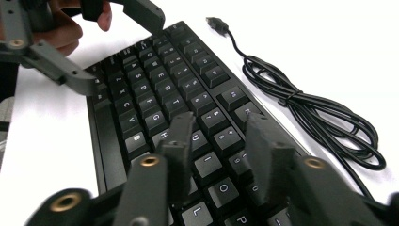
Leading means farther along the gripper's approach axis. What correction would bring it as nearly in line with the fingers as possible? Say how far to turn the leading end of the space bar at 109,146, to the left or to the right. turn it to the right by 29 degrees
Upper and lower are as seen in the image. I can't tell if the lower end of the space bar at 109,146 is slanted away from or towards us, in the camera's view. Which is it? towards us
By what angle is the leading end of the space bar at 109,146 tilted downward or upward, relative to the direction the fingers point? upward by 33 degrees
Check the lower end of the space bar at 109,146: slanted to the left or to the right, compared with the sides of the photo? to the right
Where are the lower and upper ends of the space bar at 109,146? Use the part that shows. 117,187 and 100,106
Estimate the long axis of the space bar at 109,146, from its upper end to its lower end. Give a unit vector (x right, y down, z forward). [0.42, 0.69, -0.58]
